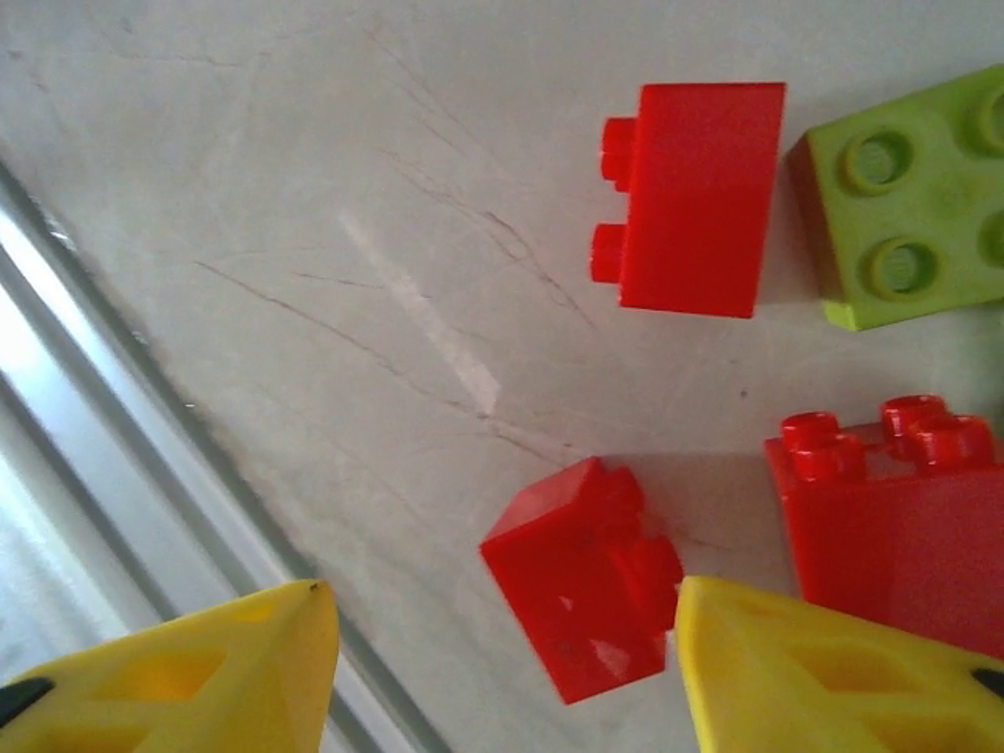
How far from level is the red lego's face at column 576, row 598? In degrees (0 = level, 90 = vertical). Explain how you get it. Normal (right, down, forward): (-0.21, 0.18, -0.96)
Up: (-0.29, 0.16, -0.94)
Result: 5°
